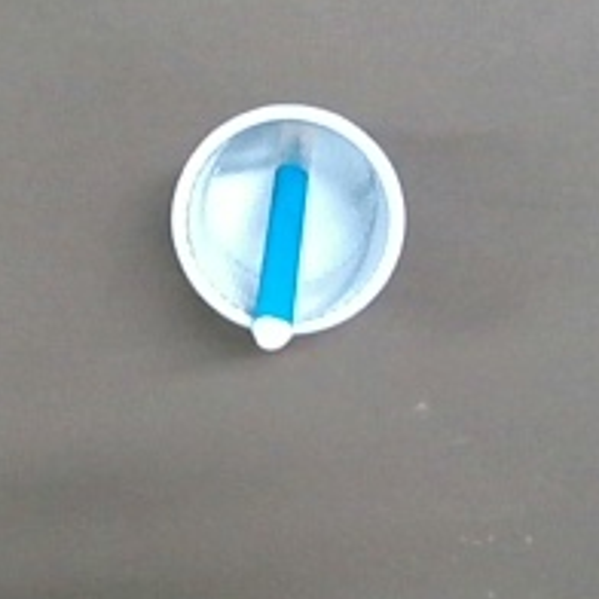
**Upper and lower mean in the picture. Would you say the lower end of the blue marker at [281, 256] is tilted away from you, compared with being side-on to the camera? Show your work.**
Ends: lower [269, 350]; upper [293, 162]
Axis, upper to lower (right, down, forward): x=-0.08, y=0.73, z=-0.67
Result: no

